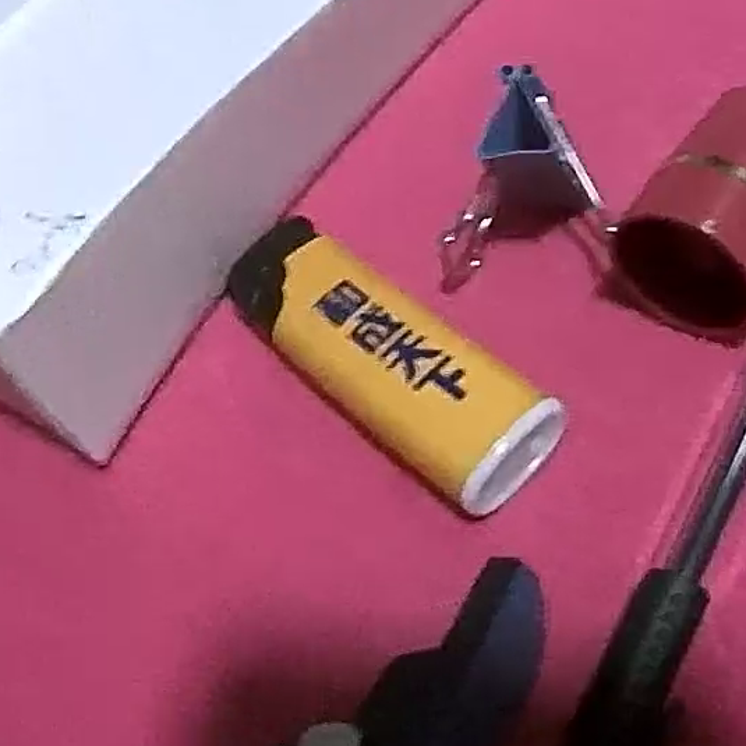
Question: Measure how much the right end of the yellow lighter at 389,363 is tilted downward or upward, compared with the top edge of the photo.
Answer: 39 degrees down

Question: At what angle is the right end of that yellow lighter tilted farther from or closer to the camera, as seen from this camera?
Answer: 42 degrees closer

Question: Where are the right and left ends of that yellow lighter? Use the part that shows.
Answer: 534,475 and 249,245

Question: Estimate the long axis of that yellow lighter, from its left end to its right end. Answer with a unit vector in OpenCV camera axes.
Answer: (0.60, 0.48, -0.64)

